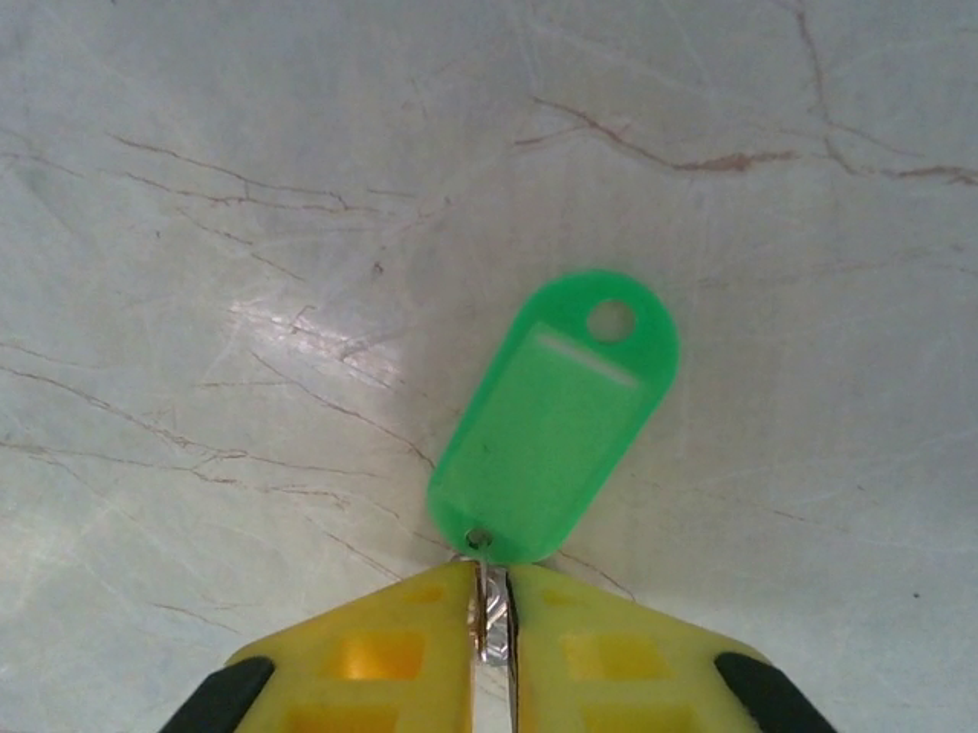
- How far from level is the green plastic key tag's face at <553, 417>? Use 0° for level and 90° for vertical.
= 1°
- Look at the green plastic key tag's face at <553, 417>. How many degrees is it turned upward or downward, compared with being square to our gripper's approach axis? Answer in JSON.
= {"direction": "up", "degrees": 2}
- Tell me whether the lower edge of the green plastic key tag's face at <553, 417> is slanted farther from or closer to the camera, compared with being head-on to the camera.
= Farther
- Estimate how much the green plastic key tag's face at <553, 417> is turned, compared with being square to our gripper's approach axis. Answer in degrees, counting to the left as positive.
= 8
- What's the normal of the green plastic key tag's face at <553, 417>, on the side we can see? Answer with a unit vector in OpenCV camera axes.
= [-0.13, 0.40, -0.91]
